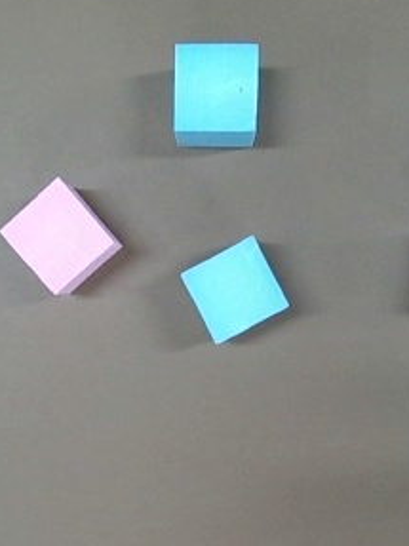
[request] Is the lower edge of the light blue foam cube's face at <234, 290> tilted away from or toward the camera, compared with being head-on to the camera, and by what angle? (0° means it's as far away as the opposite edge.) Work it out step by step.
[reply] Normal (right, down, forward): x=-0.01, y=-0.03, z=-1.00
Result: 0°
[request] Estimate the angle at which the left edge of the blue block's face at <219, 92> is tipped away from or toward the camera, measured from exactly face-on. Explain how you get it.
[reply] Normal (right, down, forward): x=-0.01, y=-0.02, z=-1.00
Result: toward by 1°
